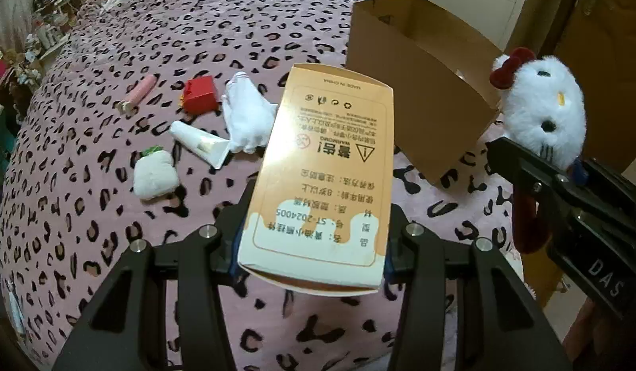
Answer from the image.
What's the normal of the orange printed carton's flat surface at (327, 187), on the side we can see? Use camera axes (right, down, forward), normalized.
[0.12, -0.27, -0.96]
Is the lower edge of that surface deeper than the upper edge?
Nope
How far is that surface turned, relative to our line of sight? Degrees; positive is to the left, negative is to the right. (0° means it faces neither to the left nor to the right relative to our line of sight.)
-9
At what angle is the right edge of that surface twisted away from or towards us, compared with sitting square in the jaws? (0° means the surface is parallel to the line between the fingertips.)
5° away
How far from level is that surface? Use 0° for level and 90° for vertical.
10°
